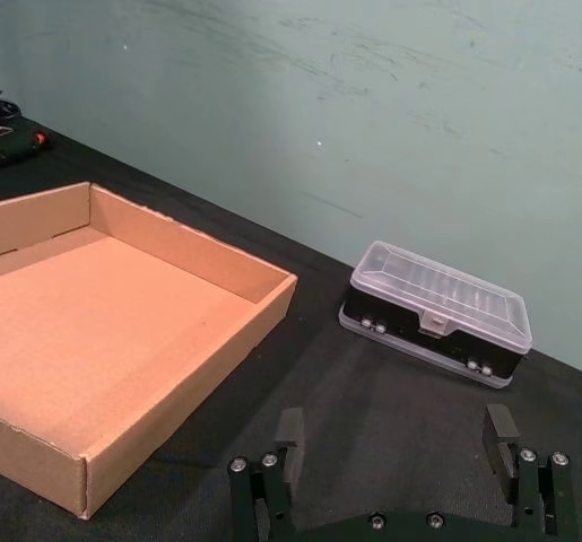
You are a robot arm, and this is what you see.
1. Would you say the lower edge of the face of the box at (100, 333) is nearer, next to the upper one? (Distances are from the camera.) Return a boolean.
True
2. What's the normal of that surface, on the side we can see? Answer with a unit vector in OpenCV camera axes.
[0.24, -0.83, -0.50]
